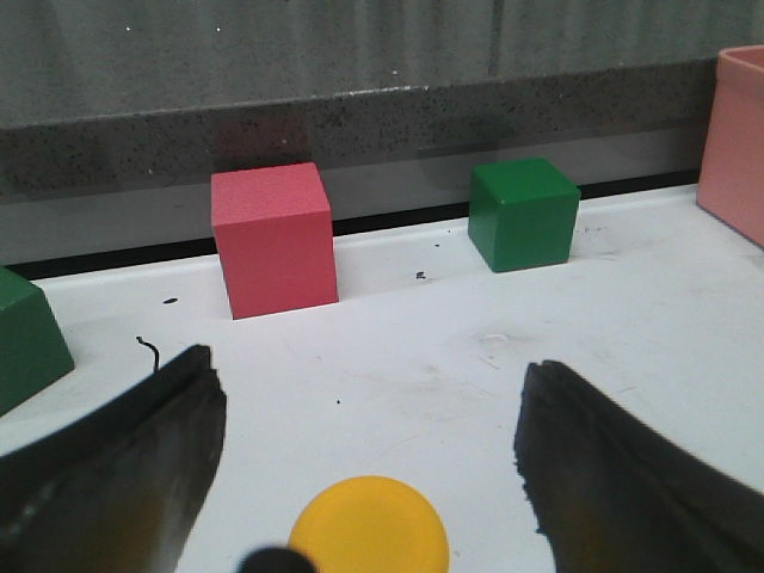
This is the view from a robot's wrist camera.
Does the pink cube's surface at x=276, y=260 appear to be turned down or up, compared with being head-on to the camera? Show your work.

Normal (right, down, forward): x=0.23, y=0.57, z=-0.79
Result: Down.

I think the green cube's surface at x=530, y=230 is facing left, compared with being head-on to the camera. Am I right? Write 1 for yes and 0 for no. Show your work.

Normal (right, down, forward): x=0.18, y=0.55, z=-0.81
Result: 0

